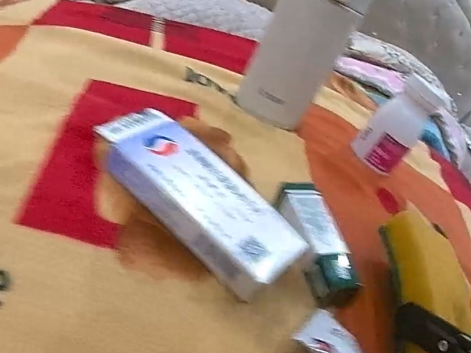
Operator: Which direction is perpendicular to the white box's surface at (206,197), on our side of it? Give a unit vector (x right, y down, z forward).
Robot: [0.37, -0.70, -0.62]
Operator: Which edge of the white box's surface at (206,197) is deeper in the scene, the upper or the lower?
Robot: upper
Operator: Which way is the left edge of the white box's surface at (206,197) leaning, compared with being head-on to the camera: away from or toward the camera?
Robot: toward
